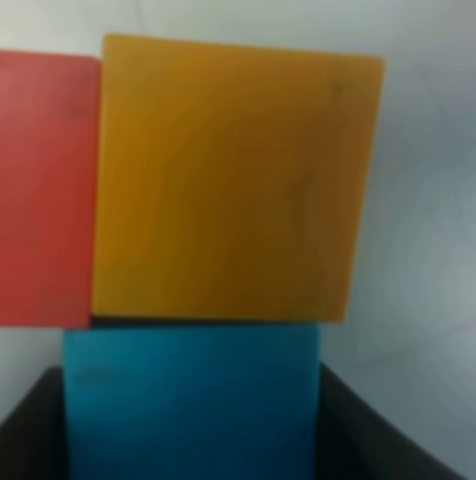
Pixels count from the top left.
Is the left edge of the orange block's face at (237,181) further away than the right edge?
no

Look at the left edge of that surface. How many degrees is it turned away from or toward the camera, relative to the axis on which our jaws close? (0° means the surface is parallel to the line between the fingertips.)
1 deg toward

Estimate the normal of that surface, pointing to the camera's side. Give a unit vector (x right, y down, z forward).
x=0.18, y=0.18, z=-0.97

